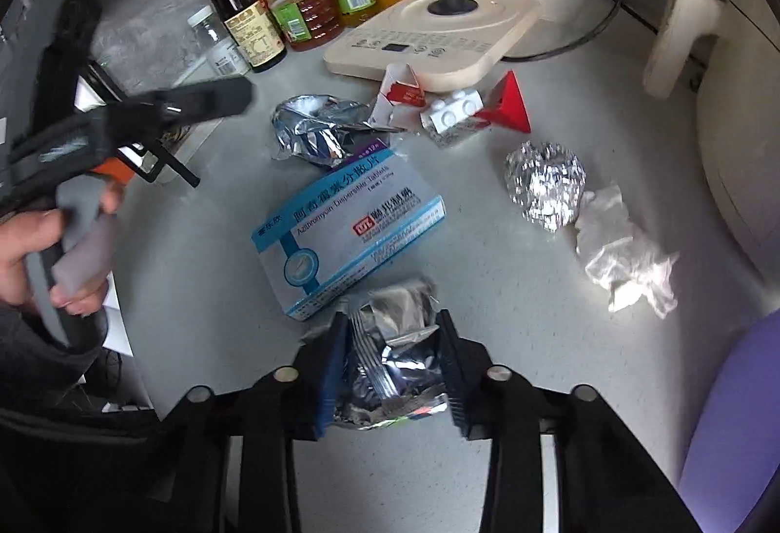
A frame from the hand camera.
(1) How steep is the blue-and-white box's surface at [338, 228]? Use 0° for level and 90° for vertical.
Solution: 1 degree
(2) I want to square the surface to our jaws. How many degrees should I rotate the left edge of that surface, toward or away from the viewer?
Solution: turn it 15 degrees toward the viewer
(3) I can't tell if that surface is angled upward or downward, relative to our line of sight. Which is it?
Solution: up
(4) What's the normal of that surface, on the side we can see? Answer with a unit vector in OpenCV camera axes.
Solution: x=-0.25, y=-0.34, z=-0.90
